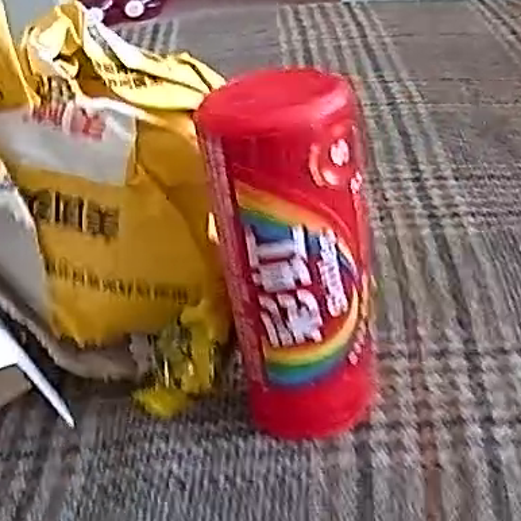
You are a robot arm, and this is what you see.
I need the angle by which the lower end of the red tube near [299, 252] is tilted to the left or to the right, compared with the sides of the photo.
To the right by 8 degrees.

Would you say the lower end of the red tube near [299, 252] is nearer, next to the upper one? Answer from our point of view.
No.

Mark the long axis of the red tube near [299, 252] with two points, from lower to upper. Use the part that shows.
[319, 439] and [270, 68]

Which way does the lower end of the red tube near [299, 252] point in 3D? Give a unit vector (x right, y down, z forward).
(0.13, 0.85, 0.52)

